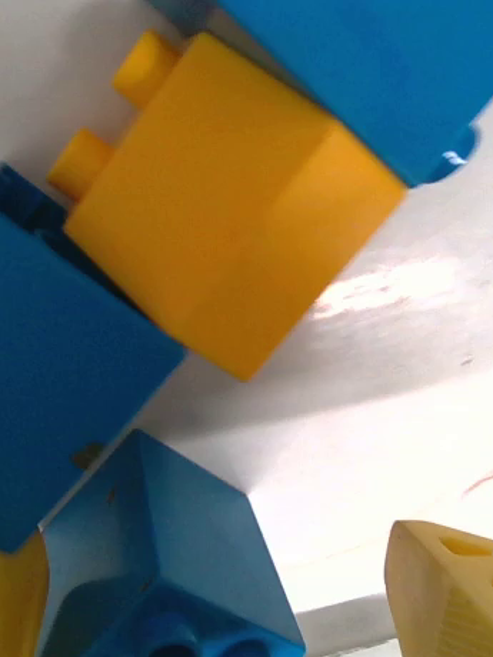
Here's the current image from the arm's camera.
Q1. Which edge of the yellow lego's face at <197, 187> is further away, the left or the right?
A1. Left

